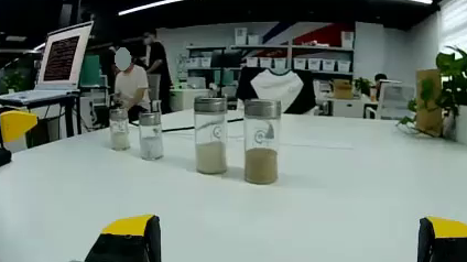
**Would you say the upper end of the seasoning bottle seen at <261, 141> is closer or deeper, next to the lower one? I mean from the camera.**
closer

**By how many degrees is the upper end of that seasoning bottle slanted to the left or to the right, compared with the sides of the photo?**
1° to the right

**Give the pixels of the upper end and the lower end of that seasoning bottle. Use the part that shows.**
<262, 99> and <261, 183>

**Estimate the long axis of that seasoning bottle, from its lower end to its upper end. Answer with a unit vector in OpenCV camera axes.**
(-0.01, -0.98, -0.22)

